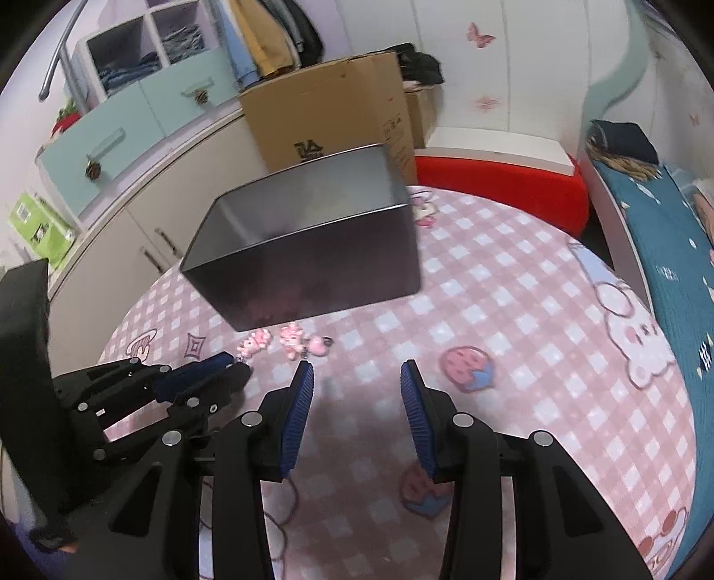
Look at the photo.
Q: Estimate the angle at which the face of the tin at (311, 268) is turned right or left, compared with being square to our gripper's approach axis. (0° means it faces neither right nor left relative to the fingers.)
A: 7 degrees right
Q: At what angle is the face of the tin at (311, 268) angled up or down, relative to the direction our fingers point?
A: 35 degrees down
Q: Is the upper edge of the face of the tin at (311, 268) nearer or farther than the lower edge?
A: nearer
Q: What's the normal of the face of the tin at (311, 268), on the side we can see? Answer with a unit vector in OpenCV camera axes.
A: [0.09, 0.74, -0.66]
